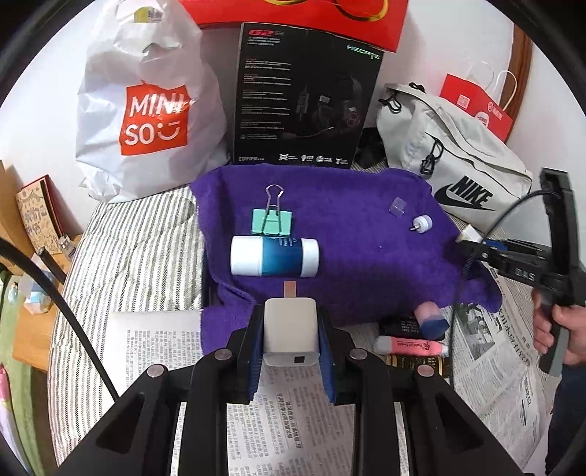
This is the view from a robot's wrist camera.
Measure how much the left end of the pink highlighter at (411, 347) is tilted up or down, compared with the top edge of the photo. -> up by 5°
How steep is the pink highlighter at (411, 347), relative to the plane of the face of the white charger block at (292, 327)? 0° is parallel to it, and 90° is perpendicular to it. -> 2°
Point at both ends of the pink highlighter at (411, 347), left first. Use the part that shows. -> (374, 343) and (448, 350)
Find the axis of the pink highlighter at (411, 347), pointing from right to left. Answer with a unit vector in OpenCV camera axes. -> (-0.97, -0.22, 0.03)
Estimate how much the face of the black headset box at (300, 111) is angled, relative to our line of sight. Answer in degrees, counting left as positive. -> -15
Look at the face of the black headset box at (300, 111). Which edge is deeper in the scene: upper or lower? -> the lower edge
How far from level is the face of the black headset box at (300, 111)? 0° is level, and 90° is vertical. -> 89°
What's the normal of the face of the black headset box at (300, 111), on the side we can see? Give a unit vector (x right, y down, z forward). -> (0.22, 0.72, -0.66)
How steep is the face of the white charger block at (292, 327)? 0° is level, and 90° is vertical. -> 6°
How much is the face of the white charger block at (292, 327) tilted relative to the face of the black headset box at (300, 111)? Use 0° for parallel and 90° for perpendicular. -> 84°
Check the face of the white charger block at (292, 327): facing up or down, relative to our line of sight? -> up
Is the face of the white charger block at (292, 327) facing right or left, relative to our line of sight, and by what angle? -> right by 4°
